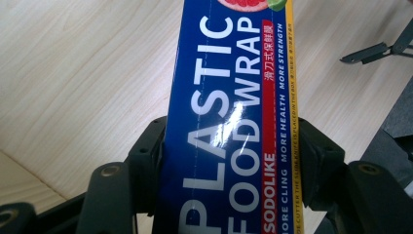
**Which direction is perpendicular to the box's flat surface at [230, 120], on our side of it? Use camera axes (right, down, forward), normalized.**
(0.02, -0.29, -0.96)

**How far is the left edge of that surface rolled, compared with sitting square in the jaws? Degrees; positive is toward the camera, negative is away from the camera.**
1

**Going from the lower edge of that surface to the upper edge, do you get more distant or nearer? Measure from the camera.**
more distant

